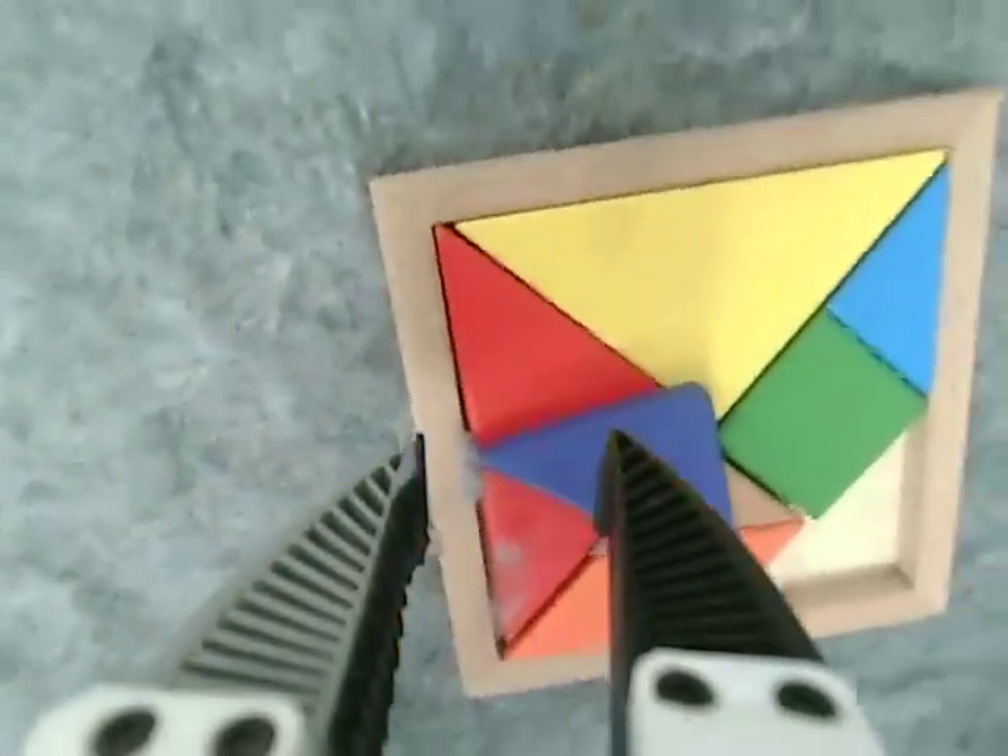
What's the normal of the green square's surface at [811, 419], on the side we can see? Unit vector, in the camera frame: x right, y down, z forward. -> [0.02, 0.32, -0.95]
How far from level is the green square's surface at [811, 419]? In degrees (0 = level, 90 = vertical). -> 1°.
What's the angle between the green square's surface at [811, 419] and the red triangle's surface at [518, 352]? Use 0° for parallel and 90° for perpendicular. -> 2°.
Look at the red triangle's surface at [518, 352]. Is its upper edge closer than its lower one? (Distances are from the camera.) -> Yes.
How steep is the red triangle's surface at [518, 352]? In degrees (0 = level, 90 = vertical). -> 2°.
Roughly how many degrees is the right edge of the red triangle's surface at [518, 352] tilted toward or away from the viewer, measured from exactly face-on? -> 4° away from the viewer.
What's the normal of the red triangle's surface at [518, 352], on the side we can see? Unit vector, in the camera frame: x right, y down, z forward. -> [0.05, 0.31, -0.95]
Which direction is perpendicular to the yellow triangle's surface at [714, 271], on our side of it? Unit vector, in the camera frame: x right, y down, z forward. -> [0.04, 0.35, -0.94]
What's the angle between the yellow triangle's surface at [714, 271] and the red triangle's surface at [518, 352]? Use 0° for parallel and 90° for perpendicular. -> 3°.
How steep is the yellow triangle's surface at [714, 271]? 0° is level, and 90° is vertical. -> 2°.
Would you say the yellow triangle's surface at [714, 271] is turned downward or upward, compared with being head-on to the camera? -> Downward.
